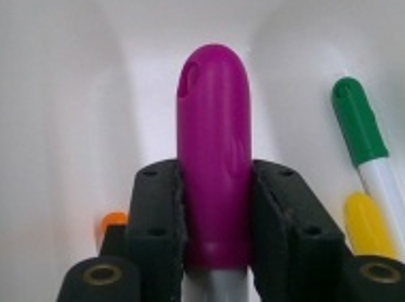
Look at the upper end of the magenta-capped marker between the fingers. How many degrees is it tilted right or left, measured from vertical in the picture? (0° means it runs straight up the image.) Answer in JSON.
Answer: {"direction": "left", "degrees": 1}
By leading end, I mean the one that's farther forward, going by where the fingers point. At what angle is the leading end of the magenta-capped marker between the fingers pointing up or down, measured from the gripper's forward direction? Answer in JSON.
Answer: {"direction": "up", "degrees": 55}
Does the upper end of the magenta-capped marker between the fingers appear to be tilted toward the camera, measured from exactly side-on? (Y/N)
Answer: N
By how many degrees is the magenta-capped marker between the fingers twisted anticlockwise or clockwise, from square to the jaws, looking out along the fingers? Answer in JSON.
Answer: {"direction": "none", "degrees": 0}
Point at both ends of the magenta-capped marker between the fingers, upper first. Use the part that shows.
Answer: (x=212, y=45) and (x=217, y=269)
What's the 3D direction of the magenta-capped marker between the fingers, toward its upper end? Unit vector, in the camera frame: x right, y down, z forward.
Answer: [-0.01, -0.95, 0.32]
